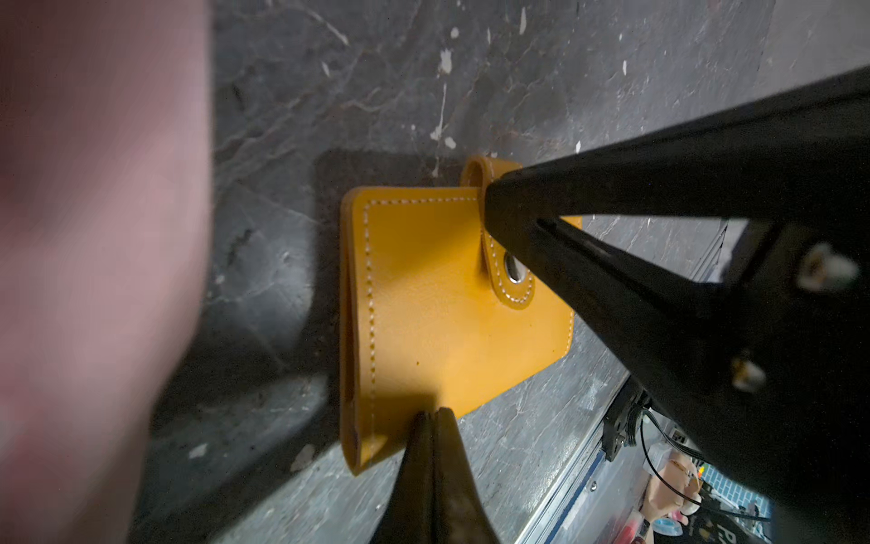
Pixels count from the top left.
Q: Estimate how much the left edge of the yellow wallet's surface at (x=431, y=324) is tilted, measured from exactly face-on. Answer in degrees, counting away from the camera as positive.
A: -39
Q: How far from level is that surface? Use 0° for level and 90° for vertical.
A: 8°
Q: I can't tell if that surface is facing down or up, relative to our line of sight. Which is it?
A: down
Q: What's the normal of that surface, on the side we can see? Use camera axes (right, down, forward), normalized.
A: (0.61, 0.15, -0.77)
